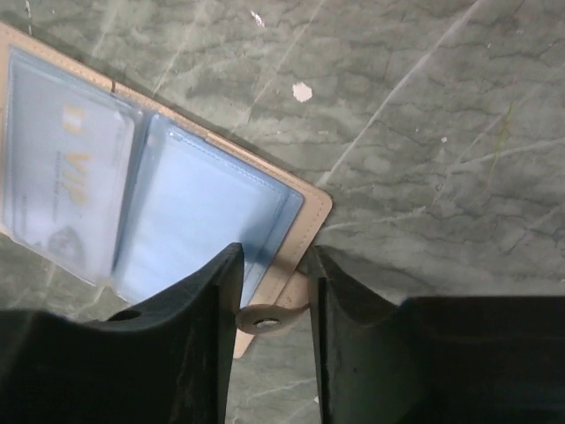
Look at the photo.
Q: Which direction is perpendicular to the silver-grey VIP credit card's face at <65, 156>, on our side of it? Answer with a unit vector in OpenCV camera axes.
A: [-0.24, 0.31, -0.92]
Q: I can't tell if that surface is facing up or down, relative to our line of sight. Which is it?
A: down
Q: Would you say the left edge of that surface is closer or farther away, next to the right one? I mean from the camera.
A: farther away
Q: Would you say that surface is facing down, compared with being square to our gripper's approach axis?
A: no
